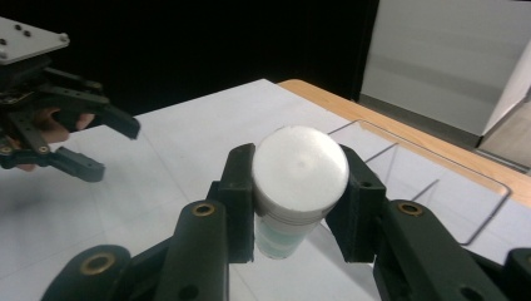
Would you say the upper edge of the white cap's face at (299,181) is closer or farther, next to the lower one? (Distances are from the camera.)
farther
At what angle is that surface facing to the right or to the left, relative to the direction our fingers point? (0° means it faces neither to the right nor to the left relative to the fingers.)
3 degrees left
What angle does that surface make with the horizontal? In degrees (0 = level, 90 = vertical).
28 degrees
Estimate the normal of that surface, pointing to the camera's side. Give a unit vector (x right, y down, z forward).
(-0.03, -0.45, -0.89)
